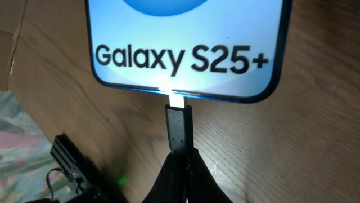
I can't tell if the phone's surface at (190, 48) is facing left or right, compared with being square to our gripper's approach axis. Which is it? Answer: left
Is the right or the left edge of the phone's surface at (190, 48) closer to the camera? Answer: right
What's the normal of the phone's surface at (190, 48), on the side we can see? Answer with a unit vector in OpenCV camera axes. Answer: [-0.32, 0.23, -0.92]
